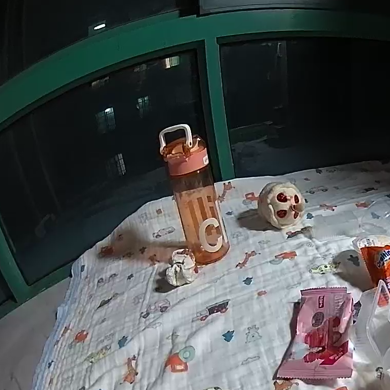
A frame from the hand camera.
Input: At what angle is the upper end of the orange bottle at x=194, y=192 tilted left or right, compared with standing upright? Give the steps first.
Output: Ends: upper x=179, y=123; lower x=214, y=261
Axis, lower to upper (right, down, forward): [-0.27, -0.93, -0.25]
Up: [-0.27, -0.93, -0.27]
Result: 0°
